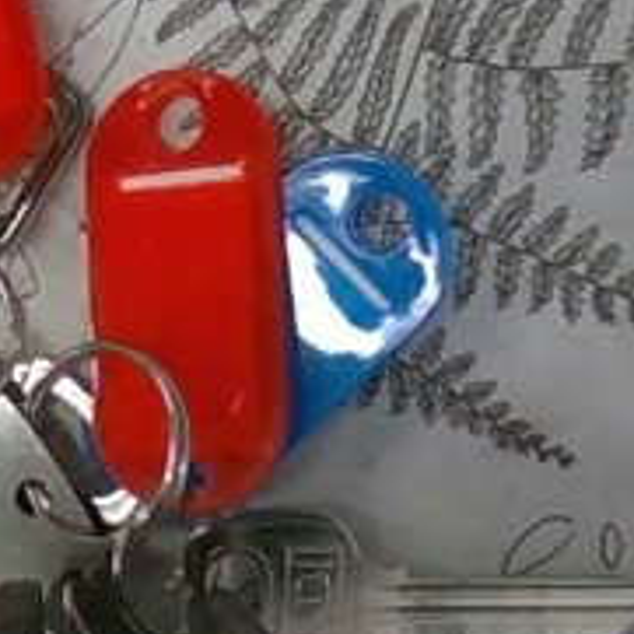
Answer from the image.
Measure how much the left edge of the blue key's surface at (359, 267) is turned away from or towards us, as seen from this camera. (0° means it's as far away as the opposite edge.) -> Away by 5 degrees
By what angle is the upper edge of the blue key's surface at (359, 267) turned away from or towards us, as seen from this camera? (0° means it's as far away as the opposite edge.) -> Away by 4 degrees
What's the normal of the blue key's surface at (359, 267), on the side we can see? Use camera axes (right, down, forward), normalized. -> x=-0.12, y=-0.03, z=-0.99
